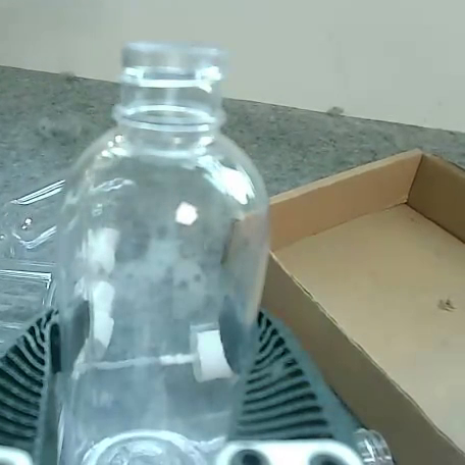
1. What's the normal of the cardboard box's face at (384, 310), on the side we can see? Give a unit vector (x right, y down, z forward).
[0.12, -0.73, -0.67]
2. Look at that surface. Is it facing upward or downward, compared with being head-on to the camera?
Up.
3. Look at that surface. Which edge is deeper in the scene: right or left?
Right.
